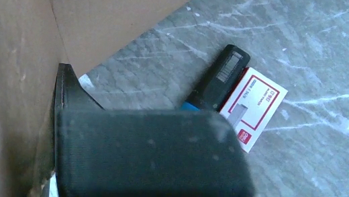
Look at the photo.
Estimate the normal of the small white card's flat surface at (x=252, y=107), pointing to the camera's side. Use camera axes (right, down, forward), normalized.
x=0.19, y=-0.04, z=-0.98
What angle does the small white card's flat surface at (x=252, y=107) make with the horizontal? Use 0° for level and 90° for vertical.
1 degree.
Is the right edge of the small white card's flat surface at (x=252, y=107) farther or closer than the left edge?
Farther.
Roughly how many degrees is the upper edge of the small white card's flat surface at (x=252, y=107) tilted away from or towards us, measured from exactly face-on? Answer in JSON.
{"direction": "away", "degrees": 2}
